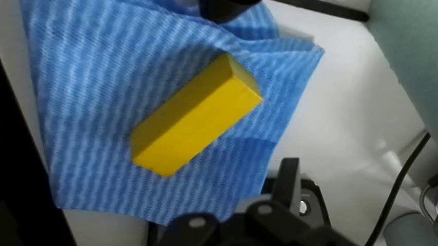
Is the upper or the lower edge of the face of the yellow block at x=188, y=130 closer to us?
Upper
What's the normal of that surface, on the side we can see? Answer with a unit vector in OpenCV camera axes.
(0.15, 0.62, -0.77)
